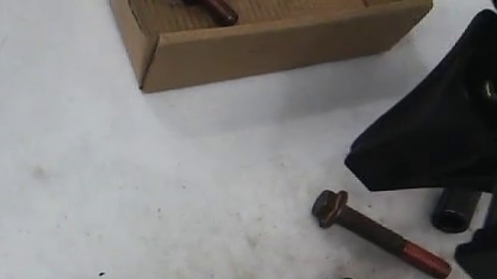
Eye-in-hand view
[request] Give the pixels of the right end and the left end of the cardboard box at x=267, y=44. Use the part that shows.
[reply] x=431, y=25 and x=118, y=60
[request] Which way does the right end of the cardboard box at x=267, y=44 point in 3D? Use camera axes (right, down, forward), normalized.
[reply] (0.90, -0.13, 0.42)
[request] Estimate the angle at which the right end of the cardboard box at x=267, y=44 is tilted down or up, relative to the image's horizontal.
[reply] up by 6 deg
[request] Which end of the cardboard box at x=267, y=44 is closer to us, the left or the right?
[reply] the left end
